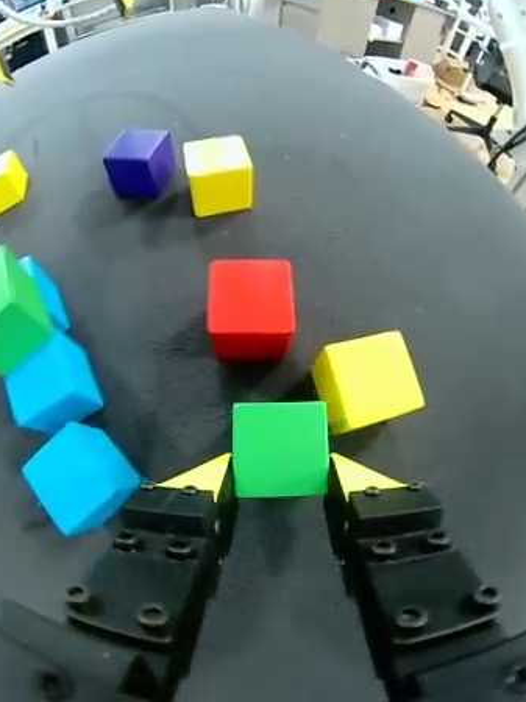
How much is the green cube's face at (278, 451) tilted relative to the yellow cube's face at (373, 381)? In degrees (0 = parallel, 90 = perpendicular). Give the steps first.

Normal (right, down, forward): (-0.03, -0.31, -0.95)
Other normal: (0.04, -0.32, -0.95)
Result: 4°

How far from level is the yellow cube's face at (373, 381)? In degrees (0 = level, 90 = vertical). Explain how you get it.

Normal (right, down, forward): (0.04, -0.32, -0.95)
Up: (0.04, -0.32, -0.95)
Result: 0°

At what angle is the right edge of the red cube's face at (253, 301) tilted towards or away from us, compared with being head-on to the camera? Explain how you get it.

Normal (right, down, forward): (0.04, -0.31, -0.95)
Result: away by 1°

